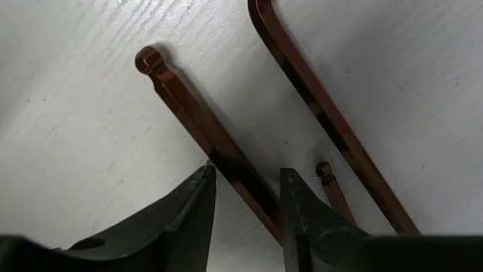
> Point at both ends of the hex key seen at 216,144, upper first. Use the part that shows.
141,49 and 290,235
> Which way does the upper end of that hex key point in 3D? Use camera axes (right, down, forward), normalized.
x=-0.58, y=-0.75, z=-0.31
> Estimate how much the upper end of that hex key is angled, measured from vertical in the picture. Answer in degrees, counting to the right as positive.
-39
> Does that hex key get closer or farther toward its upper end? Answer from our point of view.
Closer
